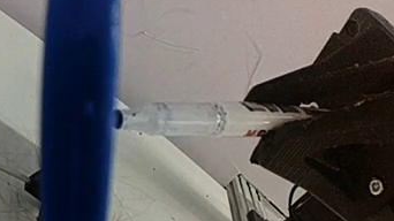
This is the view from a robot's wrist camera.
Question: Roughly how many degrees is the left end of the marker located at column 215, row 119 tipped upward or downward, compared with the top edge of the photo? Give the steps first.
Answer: Ends: left column 114, row 124; right column 317, row 116
Result: Down by 2°.

